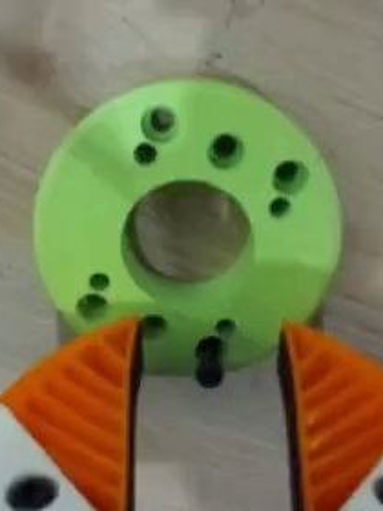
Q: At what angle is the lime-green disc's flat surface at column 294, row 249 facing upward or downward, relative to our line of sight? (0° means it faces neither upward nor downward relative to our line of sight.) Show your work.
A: Normal (right, down, forward): [0.00, 0.33, -0.94]
Result: 19° down
